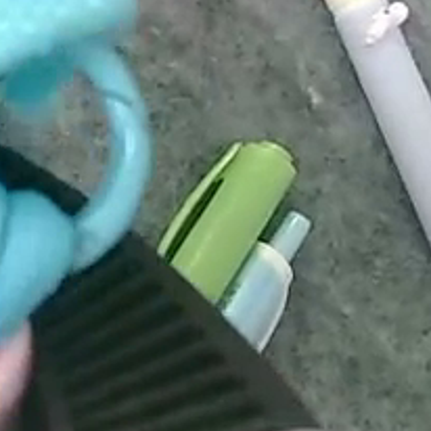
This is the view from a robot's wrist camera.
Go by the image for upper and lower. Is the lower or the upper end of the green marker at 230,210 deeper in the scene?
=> upper
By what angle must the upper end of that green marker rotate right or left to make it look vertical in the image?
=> turn it left by 35 degrees
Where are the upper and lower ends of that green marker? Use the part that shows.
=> 277,144 and 182,278
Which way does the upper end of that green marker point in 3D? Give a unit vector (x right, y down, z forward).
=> [0.57, -0.79, 0.22]
